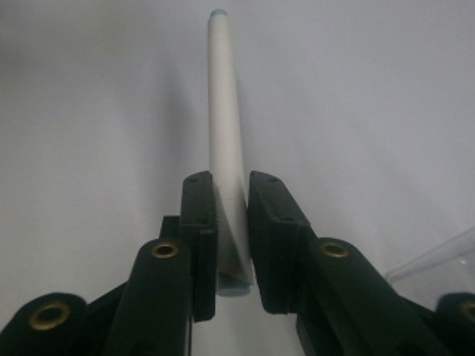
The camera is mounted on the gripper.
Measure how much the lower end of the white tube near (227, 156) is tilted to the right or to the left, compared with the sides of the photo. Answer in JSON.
{"direction": "right", "degrees": 4}
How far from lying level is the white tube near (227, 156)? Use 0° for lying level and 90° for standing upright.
1°.
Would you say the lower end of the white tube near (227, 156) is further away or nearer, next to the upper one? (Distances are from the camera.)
Nearer.
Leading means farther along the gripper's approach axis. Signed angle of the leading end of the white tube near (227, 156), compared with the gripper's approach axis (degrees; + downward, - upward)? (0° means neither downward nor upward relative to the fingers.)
-41
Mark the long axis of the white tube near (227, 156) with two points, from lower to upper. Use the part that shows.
(237, 295) and (217, 9)
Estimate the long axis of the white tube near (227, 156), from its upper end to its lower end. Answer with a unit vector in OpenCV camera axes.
(0.07, 0.85, -0.52)
